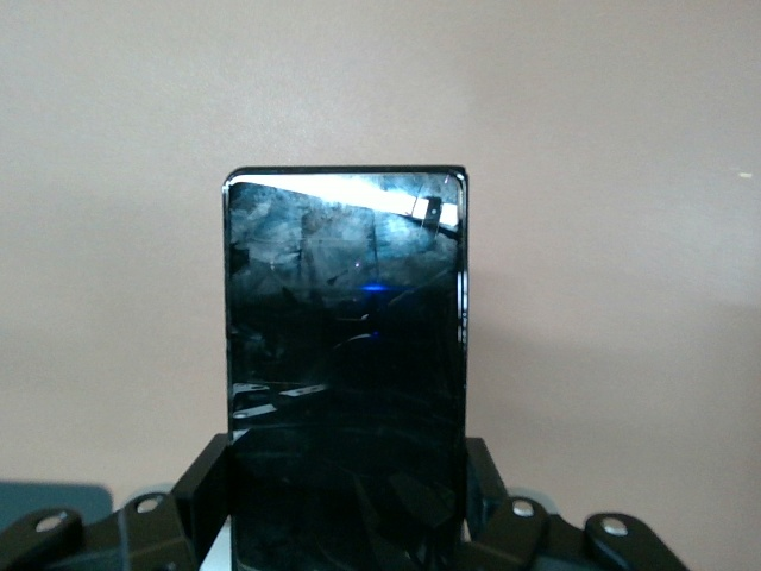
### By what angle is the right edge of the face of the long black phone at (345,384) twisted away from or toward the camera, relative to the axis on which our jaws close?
3 degrees toward the camera

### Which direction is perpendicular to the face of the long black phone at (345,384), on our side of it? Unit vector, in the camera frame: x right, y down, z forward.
[-0.06, 0.06, -1.00]

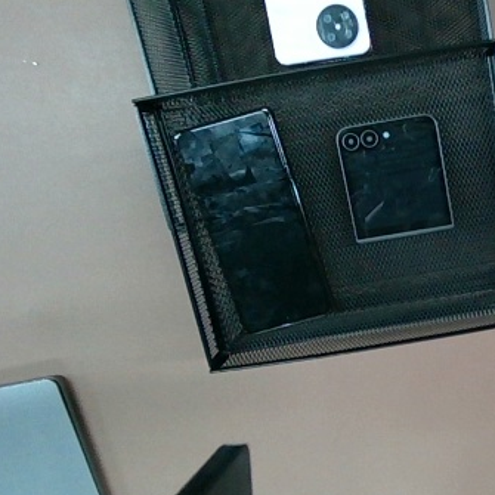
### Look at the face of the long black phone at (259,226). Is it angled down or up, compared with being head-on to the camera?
down

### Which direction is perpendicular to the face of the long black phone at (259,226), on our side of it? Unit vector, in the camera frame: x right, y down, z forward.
[-0.32, 0.23, -0.92]

